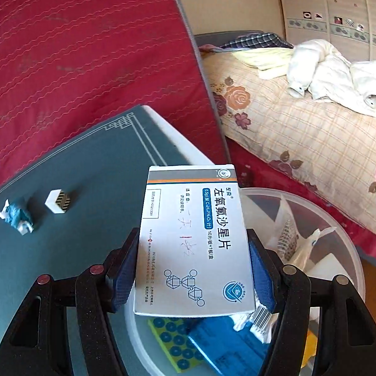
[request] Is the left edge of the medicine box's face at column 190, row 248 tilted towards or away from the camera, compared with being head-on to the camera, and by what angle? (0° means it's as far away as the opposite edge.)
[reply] away by 1 degree
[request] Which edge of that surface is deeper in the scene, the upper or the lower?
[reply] upper
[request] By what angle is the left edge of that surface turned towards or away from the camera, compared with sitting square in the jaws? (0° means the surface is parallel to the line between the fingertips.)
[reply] away by 1 degree
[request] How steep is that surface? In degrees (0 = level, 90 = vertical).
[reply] 9 degrees
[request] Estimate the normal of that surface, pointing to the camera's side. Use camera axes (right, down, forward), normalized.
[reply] x=-0.03, y=-0.60, z=-0.80
